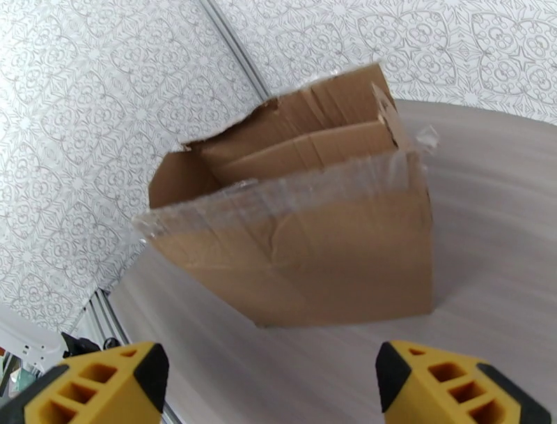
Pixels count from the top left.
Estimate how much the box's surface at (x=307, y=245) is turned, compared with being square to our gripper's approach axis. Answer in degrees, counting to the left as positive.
10
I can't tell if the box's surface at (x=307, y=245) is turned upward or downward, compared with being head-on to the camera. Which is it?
down
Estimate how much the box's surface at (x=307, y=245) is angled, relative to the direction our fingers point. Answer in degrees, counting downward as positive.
22
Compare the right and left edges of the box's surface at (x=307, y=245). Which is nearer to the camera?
right
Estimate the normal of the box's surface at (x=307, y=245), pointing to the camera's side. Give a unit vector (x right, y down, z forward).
(-0.16, 0.74, -0.65)
